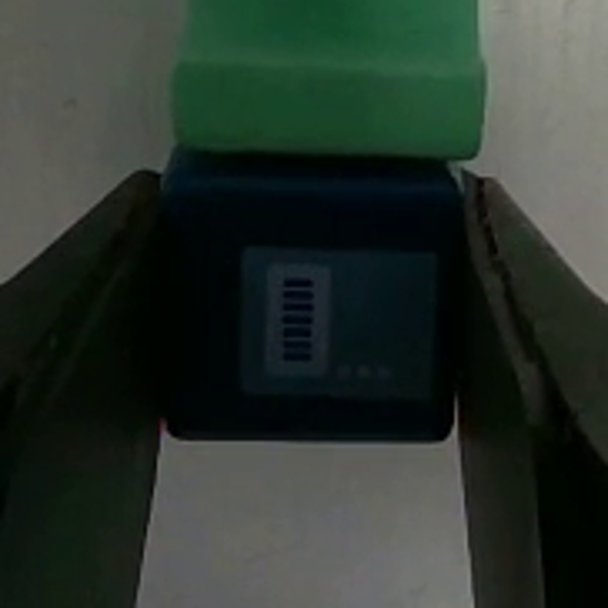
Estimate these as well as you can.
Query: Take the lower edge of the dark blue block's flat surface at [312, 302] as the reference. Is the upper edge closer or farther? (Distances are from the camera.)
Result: Closer
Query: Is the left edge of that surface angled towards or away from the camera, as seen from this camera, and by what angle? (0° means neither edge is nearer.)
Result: 4° away
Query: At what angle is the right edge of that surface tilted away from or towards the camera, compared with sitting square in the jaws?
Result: 1° towards
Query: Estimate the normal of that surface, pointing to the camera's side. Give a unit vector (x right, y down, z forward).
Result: x=-0.06, y=0.37, z=-0.93
